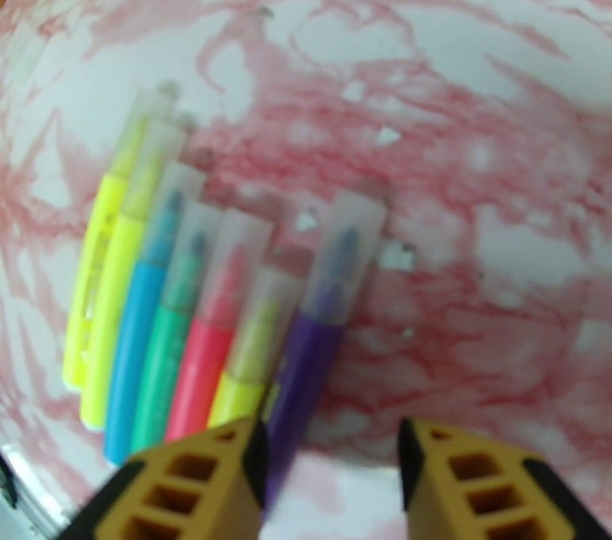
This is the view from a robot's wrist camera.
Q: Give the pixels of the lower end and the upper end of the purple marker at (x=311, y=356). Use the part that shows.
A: (x=260, y=510) and (x=362, y=195)
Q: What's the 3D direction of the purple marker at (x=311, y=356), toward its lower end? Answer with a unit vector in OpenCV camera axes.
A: x=-0.31, y=0.95, z=0.01
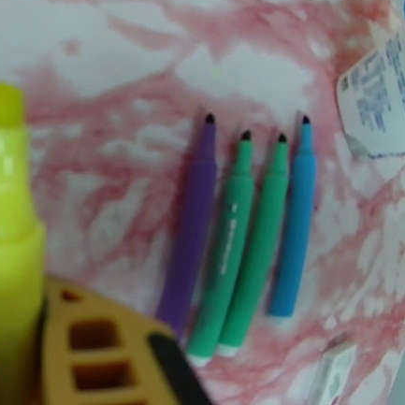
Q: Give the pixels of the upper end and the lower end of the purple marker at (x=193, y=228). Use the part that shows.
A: (x=209, y=114) and (x=164, y=337)
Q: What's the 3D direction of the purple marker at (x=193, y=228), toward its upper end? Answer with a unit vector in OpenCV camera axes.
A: x=0.15, y=-0.98, z=0.12
